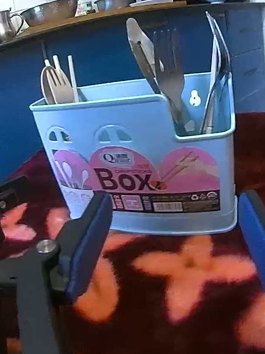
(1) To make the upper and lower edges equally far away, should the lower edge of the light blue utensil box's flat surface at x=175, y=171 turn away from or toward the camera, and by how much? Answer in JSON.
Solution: {"turn": "toward", "degrees": 33}
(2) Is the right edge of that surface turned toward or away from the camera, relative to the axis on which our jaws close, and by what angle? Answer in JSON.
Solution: {"direction": "toward", "degrees": 7}
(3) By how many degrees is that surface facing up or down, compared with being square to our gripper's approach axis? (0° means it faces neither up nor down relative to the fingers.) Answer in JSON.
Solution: {"direction": "down", "degrees": 9}
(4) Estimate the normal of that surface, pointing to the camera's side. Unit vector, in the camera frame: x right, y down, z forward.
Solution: (-0.25, 0.56, -0.79)
